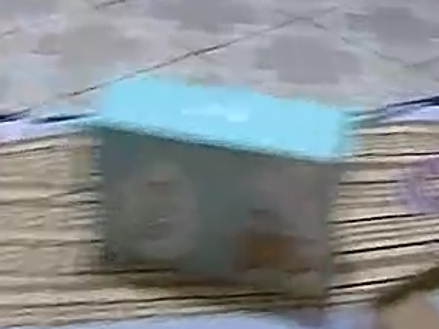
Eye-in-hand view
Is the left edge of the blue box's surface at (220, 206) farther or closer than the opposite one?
Farther
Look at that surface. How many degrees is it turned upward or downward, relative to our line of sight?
Downward by 31 degrees
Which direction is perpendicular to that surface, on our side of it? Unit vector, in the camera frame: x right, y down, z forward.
(-0.25, 0.46, -0.85)
